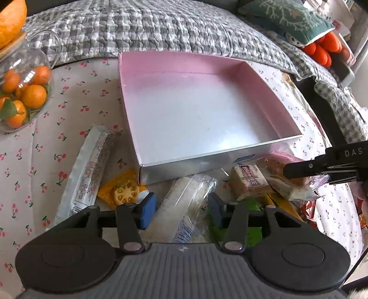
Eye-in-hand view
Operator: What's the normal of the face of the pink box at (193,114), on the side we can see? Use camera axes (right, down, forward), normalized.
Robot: x=0.24, y=-0.50, z=-0.83
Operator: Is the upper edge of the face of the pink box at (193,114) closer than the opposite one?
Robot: no
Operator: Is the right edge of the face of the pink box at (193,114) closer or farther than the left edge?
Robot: farther
